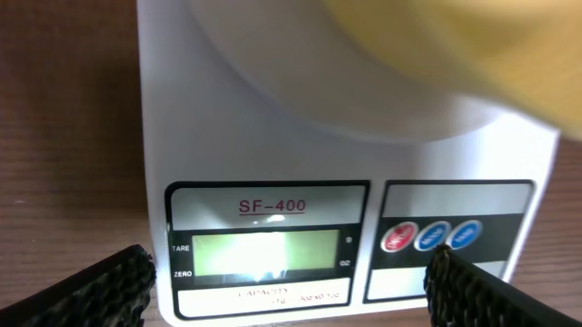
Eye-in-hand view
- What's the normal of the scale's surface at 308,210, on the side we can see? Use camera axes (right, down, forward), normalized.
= [0.18, 0.31, -0.93]
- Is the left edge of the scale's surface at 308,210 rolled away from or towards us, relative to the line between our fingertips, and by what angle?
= towards us by 11 deg
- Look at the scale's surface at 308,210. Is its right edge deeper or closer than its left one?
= deeper
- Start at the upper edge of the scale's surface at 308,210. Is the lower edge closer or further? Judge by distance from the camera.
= further
